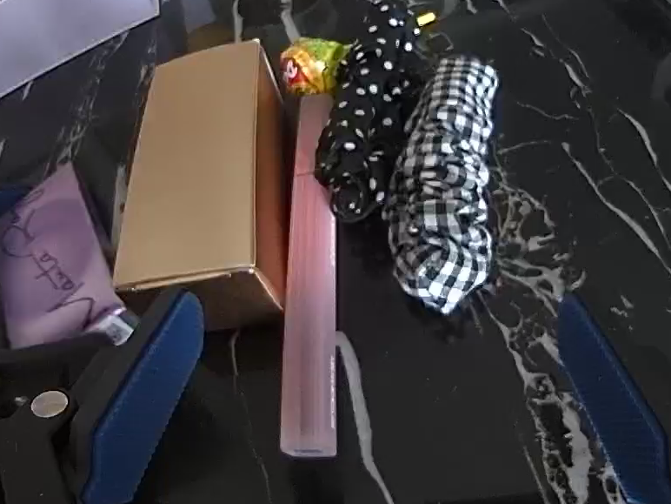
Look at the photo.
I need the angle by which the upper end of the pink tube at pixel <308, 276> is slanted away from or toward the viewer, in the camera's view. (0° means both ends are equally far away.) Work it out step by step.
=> Ends: upper <312, 94>; lower <311, 456>
Axis, lower to upper (right, down, forward): [-0.02, -0.87, 0.49]
Result: 30° away
